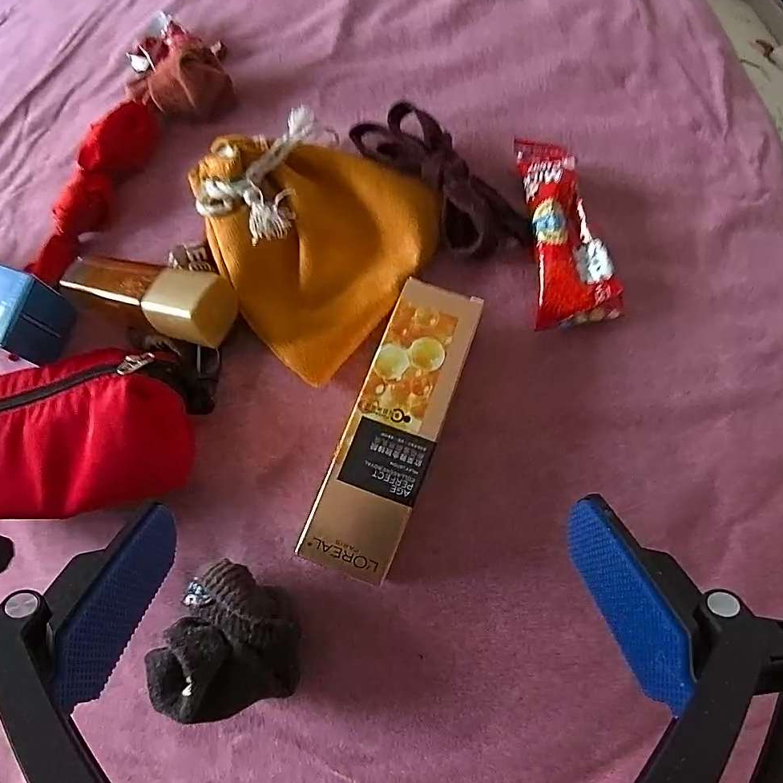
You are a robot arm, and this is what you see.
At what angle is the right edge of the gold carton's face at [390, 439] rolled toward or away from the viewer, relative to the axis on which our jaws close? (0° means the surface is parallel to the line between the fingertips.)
toward by 5 deg
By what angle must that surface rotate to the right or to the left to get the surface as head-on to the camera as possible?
turn it right by 3 deg
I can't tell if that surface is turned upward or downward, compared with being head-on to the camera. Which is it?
up
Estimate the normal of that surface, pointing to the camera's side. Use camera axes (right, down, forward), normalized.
(-0.05, -0.27, -0.96)
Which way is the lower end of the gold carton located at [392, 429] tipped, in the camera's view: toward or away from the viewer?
toward
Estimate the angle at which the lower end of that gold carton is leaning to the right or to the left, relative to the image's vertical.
left by 20 deg
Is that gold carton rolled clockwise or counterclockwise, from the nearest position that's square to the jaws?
CW
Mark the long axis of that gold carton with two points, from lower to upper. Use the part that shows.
[339, 573] and [443, 284]
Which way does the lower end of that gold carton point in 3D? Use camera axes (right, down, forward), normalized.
(-0.33, 0.91, -0.24)
